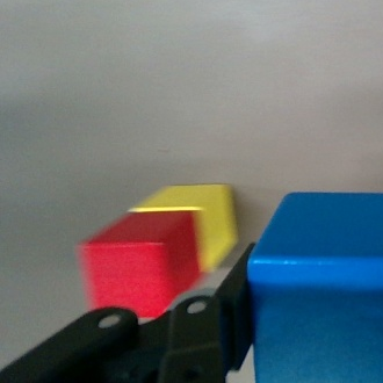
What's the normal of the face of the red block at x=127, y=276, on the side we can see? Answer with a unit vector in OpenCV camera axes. x=-0.39, y=0.29, z=-0.87
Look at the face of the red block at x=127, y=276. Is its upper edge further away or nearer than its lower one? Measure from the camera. Nearer.
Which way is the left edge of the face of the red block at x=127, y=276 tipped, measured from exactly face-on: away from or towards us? Away.
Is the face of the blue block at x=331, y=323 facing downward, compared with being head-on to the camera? Yep.
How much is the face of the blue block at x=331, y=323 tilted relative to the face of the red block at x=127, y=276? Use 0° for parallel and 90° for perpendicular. 3°.
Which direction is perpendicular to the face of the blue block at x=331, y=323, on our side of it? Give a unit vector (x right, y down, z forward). x=-0.38, y=0.33, z=-0.86
